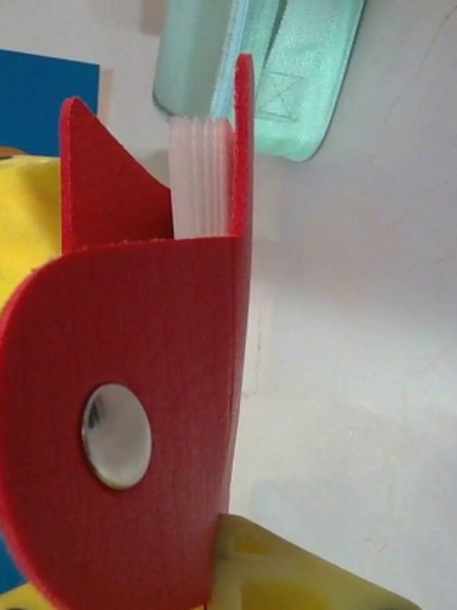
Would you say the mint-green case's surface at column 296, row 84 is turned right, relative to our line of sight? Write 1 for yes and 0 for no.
1
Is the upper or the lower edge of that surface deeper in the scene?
the lower edge
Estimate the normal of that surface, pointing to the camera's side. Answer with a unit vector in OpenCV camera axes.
x=0.30, y=0.64, z=-0.71
